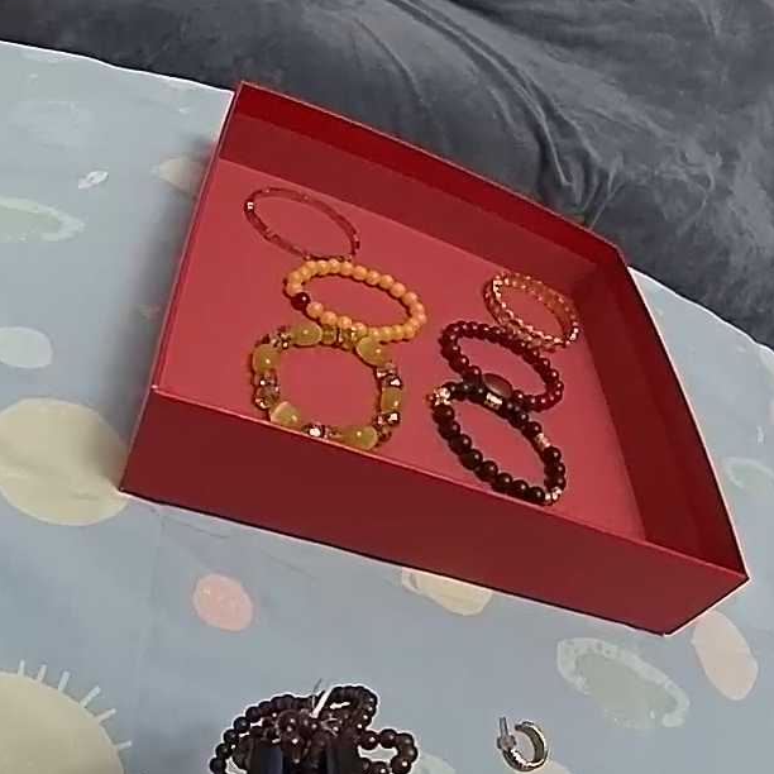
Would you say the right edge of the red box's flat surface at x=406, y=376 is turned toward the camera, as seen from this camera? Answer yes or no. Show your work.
Normal (right, down, forward): (0.44, -0.66, -0.61)
Result: no
